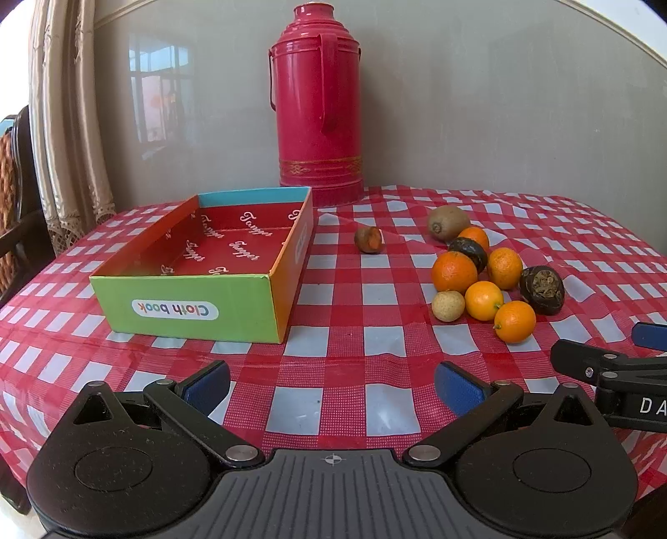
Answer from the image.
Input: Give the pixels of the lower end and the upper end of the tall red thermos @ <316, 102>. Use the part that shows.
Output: <324, 206> and <308, 2>
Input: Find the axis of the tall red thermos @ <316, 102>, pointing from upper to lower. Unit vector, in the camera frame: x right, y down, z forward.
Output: [0.06, 0.87, 0.49]
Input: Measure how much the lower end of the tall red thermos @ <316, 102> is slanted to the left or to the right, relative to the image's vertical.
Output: 4 degrees right
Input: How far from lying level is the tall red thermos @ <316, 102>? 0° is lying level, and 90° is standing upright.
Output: 88 degrees
